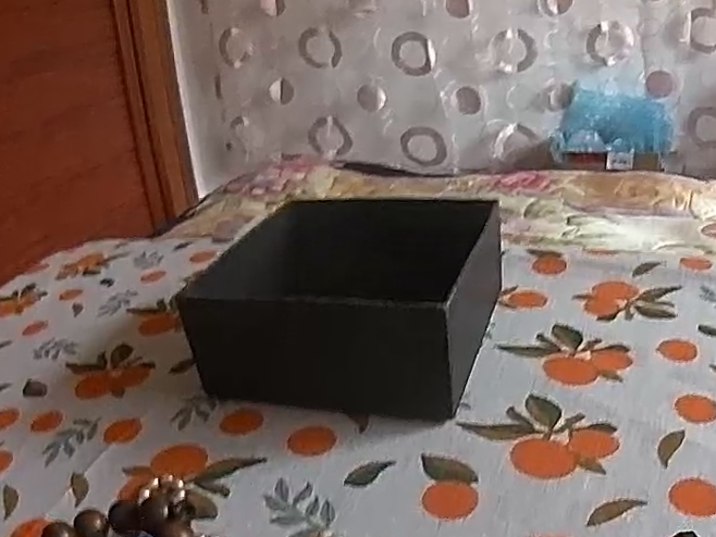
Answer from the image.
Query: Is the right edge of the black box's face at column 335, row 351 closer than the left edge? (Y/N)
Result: Y
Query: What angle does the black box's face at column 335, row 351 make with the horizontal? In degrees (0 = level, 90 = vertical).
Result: 89°
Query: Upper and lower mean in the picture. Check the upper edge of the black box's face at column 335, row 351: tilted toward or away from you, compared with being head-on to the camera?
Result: toward me
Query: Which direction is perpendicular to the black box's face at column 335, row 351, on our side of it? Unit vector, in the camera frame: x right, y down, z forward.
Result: (-0.33, 0.44, -0.84)
